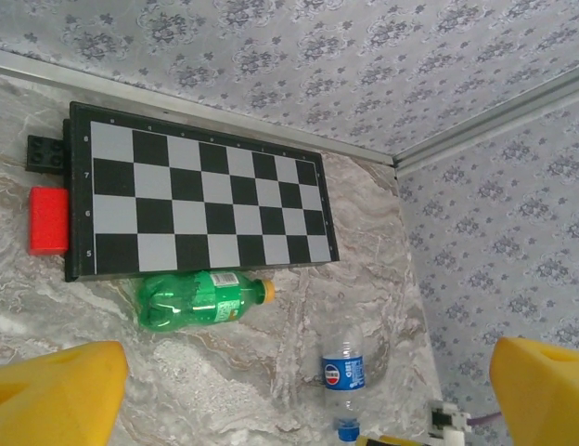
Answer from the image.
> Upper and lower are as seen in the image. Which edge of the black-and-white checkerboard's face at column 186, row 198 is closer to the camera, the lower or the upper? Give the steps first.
Normal (right, down, forward): x=0.62, y=-0.26, z=-0.74
Result: Lower
